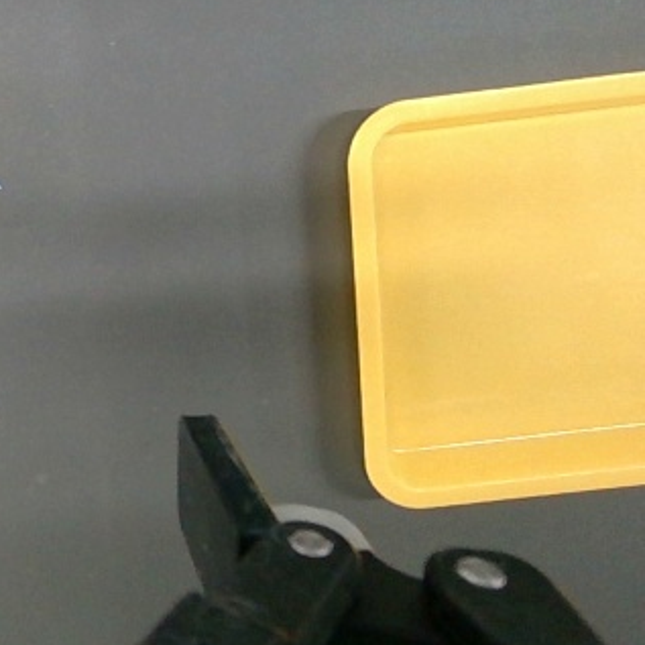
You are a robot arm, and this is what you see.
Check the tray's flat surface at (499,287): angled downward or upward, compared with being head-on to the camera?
down
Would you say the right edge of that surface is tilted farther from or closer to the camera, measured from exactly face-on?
farther
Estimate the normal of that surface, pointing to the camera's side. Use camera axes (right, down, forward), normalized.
(0.37, 0.29, -0.88)
